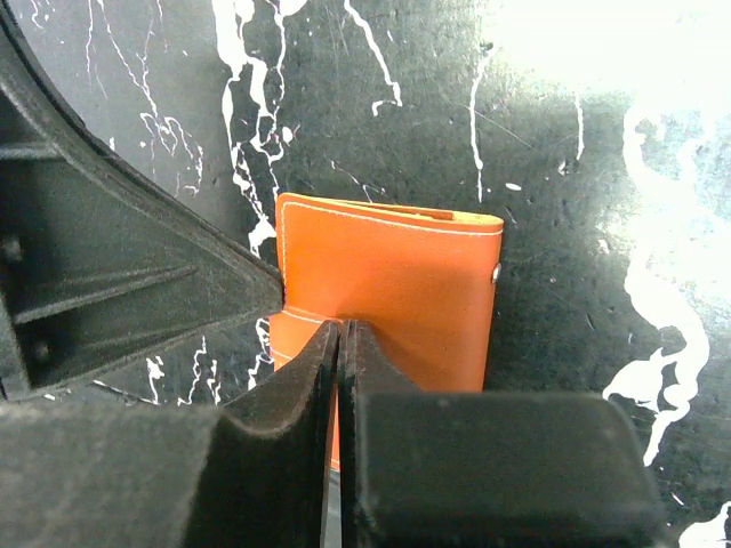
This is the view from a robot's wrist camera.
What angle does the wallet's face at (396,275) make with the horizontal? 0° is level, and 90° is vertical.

1 deg.

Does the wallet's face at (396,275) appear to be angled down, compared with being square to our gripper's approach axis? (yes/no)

No.

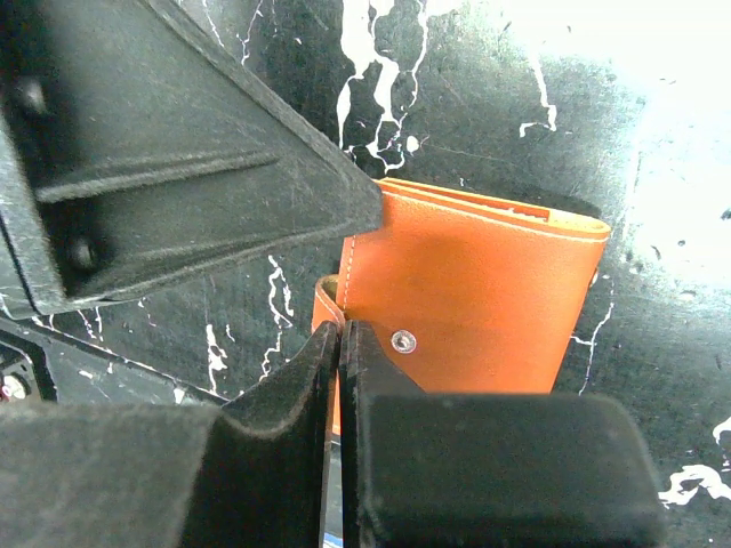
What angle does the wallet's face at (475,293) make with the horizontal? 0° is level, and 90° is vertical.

9 deg.

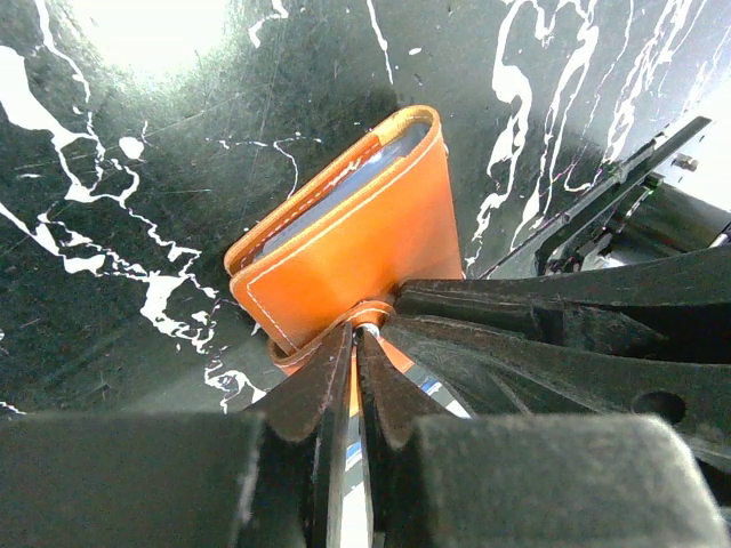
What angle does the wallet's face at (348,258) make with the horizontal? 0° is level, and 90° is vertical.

3 deg.

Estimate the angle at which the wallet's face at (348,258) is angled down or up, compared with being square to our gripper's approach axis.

7 deg up.

